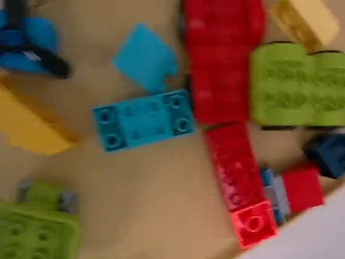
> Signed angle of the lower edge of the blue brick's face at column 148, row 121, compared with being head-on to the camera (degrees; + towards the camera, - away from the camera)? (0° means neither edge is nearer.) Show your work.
Normal (right, down, forward): x=0.06, y=0.03, z=-1.00
Result: 0
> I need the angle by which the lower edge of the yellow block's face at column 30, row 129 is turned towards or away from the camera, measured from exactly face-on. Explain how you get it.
Normal (right, down, forward): x=0.05, y=0.03, z=-1.00
Result: away from the camera by 3 degrees
